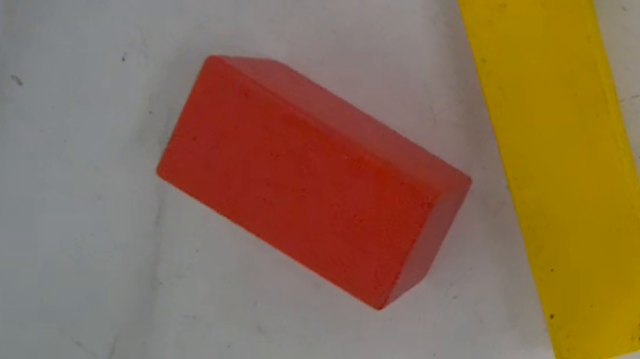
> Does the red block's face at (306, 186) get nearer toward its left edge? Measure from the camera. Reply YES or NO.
NO
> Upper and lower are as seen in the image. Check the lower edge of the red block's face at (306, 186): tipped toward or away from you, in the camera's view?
away
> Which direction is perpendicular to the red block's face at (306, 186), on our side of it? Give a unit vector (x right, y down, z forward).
[-0.39, 0.13, -0.91]
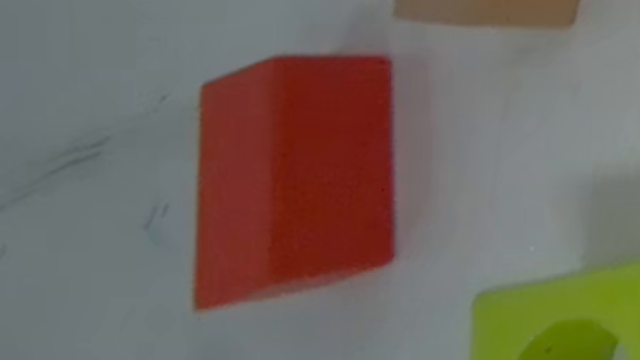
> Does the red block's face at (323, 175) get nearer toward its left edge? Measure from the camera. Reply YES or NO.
YES
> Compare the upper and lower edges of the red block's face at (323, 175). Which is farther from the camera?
upper
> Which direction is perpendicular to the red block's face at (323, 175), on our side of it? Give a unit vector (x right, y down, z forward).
[0.49, -0.17, -0.85]
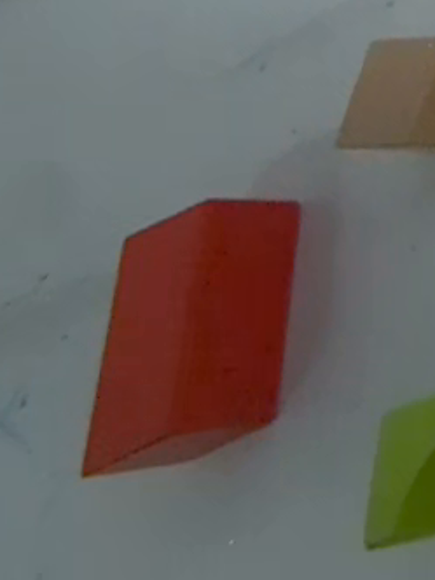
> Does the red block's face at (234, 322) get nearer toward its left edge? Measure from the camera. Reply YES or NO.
YES
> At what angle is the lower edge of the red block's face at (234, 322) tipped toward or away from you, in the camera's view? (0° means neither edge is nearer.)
15° toward
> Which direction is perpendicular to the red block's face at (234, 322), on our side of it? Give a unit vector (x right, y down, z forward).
[0.59, -0.22, -0.77]
